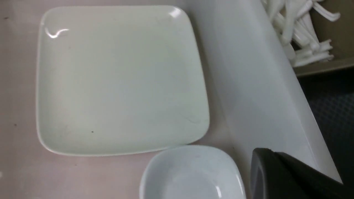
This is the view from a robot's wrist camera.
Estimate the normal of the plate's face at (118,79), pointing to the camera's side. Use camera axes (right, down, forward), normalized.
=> [0.14, -0.32, -0.94]
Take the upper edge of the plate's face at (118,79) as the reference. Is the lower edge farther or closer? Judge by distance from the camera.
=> closer
